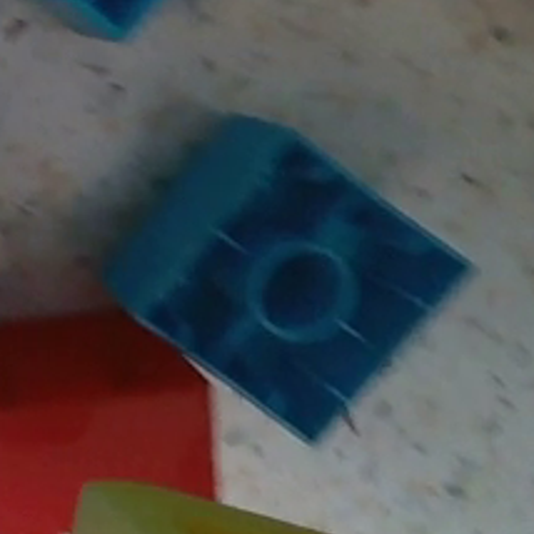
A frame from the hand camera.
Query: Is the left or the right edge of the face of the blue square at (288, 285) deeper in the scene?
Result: right
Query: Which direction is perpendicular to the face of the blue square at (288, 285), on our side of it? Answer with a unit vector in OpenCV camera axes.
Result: x=0.39, y=0.25, z=-0.89
